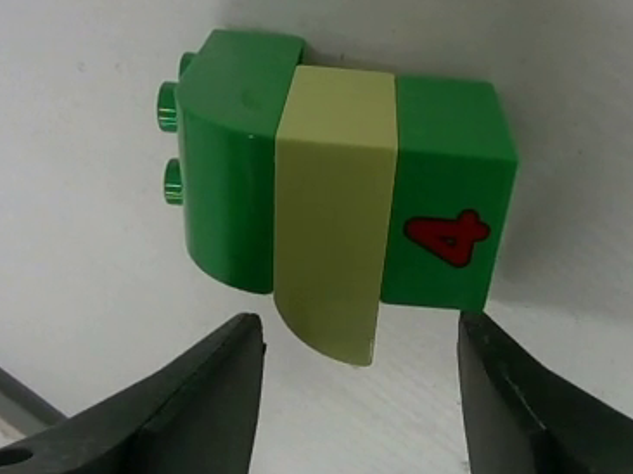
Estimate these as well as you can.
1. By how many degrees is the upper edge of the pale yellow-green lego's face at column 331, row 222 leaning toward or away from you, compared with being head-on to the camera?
toward by 31°
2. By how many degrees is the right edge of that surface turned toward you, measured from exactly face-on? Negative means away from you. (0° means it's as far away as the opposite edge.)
6
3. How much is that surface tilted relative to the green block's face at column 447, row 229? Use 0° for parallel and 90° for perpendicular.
2°
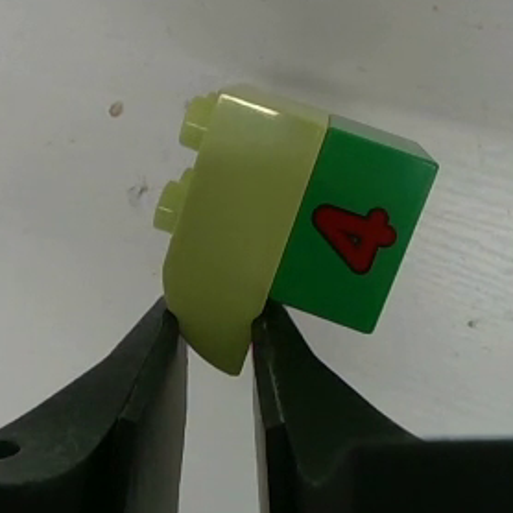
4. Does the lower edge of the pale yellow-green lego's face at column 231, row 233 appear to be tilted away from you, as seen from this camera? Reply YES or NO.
YES
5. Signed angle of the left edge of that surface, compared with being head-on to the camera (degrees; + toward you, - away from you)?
-7
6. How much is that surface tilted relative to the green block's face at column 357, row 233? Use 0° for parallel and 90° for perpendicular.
1°
